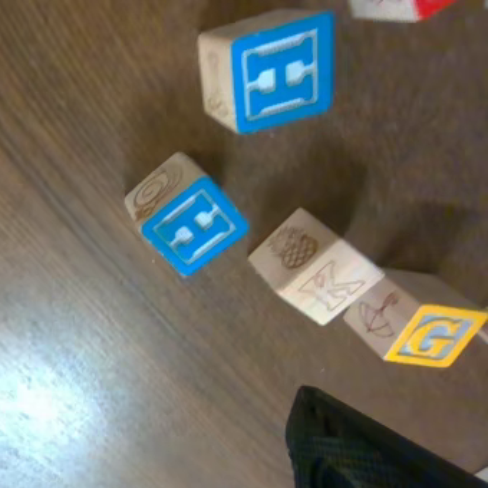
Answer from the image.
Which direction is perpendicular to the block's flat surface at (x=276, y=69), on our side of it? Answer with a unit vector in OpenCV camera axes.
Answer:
[0.40, 0.46, -0.79]
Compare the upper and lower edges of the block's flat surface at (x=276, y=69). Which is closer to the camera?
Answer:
the upper edge
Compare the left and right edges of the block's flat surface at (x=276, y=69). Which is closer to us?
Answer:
the left edge
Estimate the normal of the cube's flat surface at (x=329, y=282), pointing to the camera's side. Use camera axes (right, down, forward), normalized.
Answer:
[0.39, 0.45, -0.81]
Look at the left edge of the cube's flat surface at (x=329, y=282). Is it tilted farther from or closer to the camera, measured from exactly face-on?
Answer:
closer to the camera
